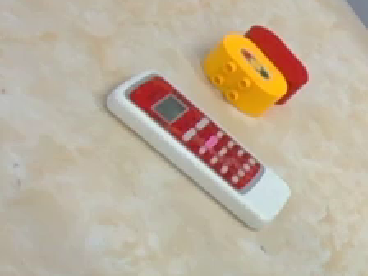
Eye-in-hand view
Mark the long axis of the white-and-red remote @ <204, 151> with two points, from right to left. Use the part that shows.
<277, 213> and <123, 82>
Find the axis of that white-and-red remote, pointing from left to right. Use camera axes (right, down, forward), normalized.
x=0.73, y=0.68, z=-0.06
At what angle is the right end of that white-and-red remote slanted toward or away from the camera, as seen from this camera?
2° toward the camera
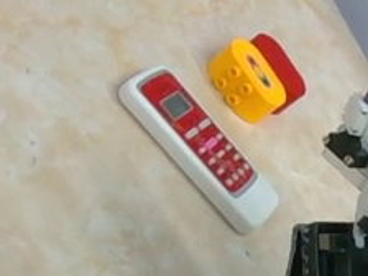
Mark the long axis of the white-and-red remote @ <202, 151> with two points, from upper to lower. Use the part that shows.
<134, 75> and <263, 221>
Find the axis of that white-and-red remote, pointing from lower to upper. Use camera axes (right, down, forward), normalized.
x=-0.64, y=-0.77, z=0.04
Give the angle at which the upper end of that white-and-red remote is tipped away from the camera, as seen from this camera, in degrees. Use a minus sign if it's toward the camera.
1
